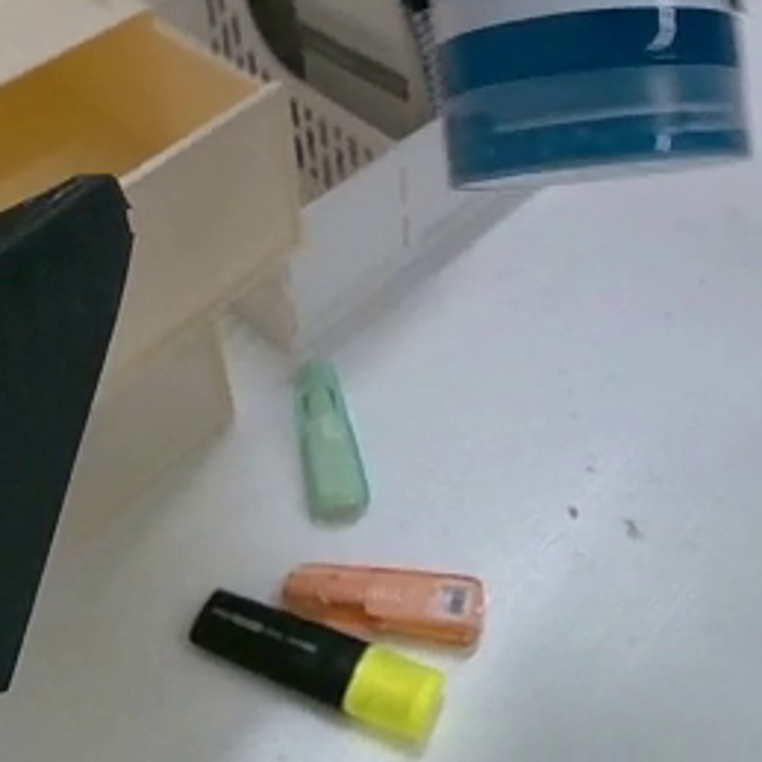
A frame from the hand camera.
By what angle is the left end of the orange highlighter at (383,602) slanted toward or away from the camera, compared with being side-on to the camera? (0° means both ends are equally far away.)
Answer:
13° away
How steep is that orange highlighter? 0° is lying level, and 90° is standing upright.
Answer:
4°
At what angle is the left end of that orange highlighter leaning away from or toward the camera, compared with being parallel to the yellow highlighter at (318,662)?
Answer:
3° toward
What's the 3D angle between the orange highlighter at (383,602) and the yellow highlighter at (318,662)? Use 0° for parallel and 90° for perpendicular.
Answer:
12°
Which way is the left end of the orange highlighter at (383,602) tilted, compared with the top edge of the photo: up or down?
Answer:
Up
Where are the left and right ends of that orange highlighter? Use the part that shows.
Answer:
(283,587) and (482,617)
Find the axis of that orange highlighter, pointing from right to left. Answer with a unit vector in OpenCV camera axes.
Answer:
[-0.96, -0.12, 0.25]
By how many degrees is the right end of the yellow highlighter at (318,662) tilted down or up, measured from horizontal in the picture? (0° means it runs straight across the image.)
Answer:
24° down
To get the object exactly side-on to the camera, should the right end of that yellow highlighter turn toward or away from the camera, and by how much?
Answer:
Turn it 18° away from the camera
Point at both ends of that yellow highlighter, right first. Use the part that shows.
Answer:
(437,713) and (200,610)
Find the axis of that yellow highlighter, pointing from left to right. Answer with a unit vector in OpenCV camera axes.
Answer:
[0.89, 0.31, -0.33]
